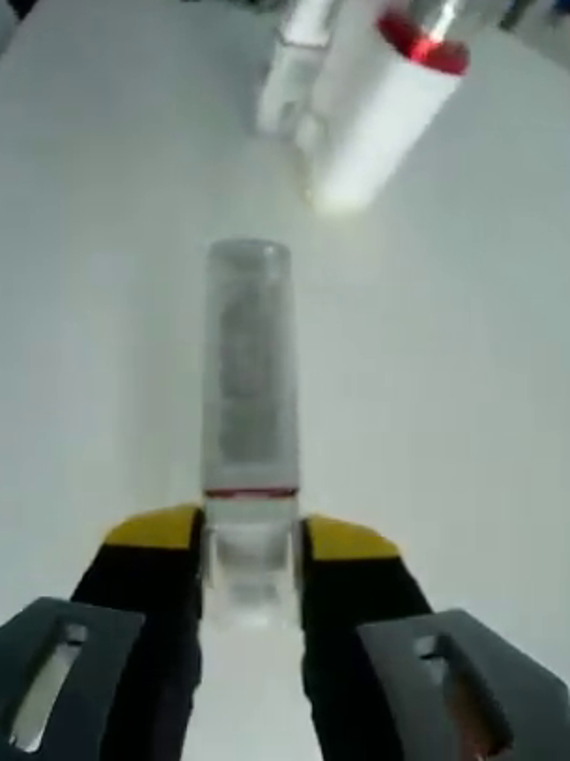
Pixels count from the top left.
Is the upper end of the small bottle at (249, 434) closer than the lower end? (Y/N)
N
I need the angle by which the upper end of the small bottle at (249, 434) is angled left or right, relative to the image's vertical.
1° left
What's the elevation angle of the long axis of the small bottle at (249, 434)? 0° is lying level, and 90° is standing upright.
4°
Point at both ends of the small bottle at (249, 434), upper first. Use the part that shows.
(246, 239) and (254, 626)
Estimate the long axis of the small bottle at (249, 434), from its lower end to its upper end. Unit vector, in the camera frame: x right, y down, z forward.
(-0.04, -0.97, 0.25)
